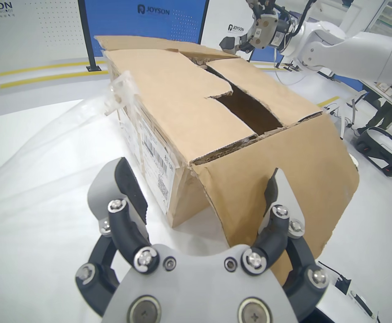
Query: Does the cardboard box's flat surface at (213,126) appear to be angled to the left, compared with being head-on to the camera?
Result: no
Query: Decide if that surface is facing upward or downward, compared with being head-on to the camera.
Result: upward
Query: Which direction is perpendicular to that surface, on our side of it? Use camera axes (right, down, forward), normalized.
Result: x=0.21, y=-0.60, z=-0.77
